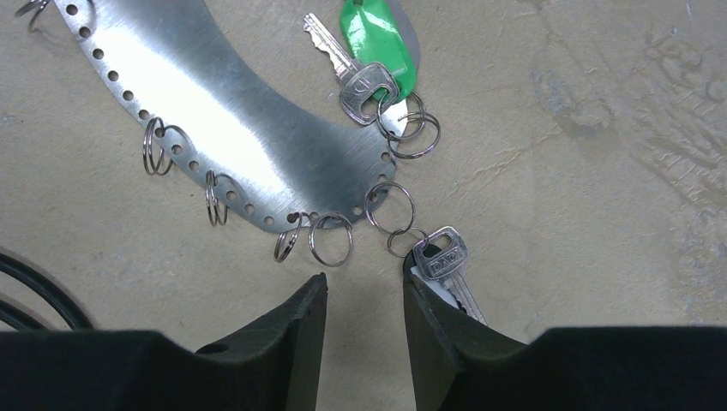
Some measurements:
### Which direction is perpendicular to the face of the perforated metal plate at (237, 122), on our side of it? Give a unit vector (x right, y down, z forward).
x=0.10, y=0.04, z=-0.99

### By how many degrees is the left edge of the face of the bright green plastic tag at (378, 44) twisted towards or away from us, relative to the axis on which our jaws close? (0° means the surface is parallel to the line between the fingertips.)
towards by 2 degrees

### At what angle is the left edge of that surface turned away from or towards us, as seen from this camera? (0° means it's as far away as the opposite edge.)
towards by 4 degrees

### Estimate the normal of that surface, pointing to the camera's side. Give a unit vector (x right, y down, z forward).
x=0.02, y=0.01, z=-1.00

